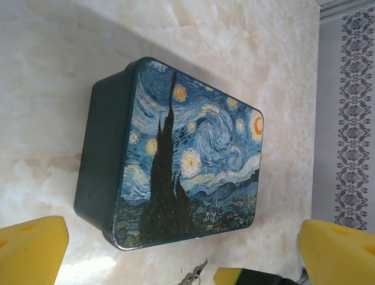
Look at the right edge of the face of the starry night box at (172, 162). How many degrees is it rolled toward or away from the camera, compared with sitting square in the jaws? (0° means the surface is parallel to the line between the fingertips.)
Away from the camera by 43°
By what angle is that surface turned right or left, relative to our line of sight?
Right by 41°
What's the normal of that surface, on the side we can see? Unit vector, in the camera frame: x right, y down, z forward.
x=0.70, y=0.02, z=-0.71
